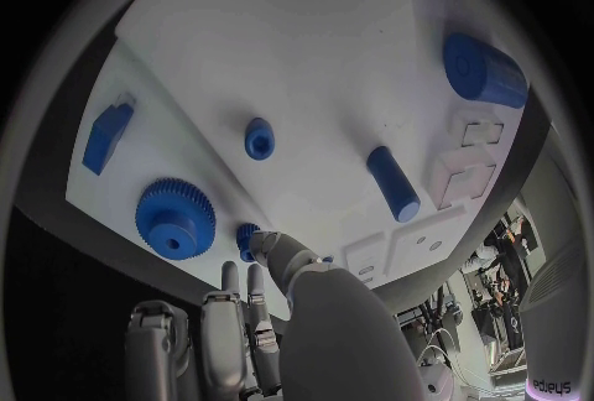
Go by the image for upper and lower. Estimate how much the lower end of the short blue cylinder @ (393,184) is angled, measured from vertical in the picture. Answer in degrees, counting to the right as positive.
30
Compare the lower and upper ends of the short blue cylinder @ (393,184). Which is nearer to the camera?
Lower.
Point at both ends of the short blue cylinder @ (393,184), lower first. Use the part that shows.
(412,219) and (373,151)
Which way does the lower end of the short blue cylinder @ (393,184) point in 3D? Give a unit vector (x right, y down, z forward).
[0.24, 0.69, -0.68]
